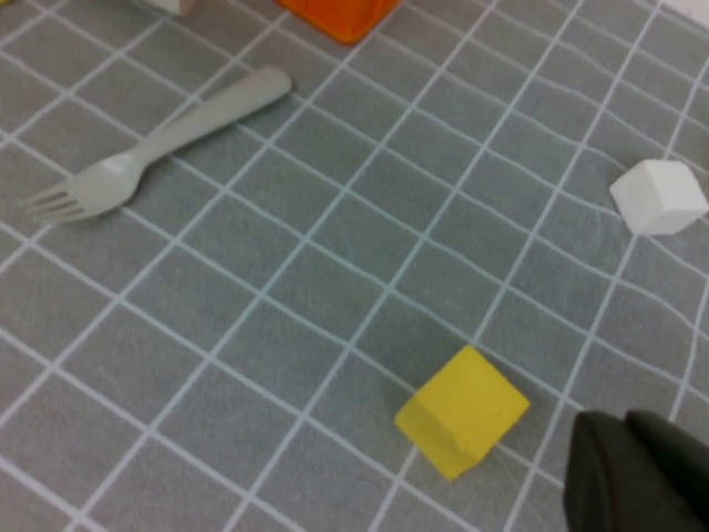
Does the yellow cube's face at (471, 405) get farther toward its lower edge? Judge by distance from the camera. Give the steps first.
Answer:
Normal (right, down, forward): (0.20, -0.50, -0.84)
Result: no
